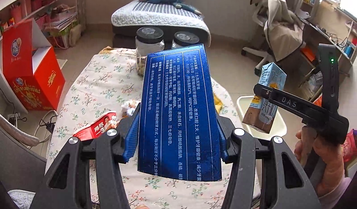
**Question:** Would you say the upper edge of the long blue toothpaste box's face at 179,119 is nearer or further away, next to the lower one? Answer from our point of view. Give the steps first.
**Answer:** Normal (right, down, forward): [-0.25, -0.38, -0.89]
Result: Further away

